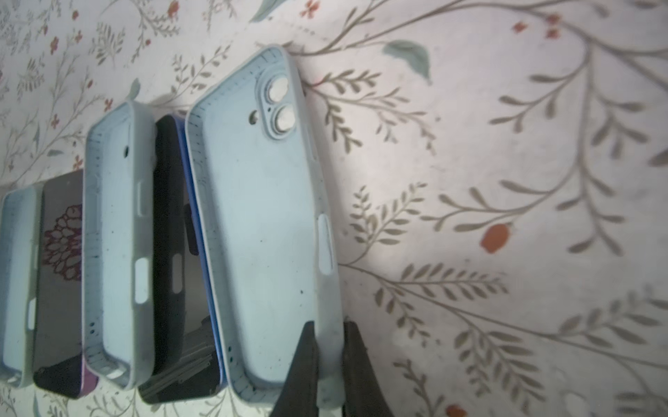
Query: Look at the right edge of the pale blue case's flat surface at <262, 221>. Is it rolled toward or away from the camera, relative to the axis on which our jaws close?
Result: Toward the camera
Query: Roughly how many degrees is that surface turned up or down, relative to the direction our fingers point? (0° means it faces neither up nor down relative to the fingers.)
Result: Up by 32 degrees
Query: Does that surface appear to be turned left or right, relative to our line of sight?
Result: Left
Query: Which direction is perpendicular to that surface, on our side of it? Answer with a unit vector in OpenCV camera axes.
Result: (-0.38, -0.06, -0.92)
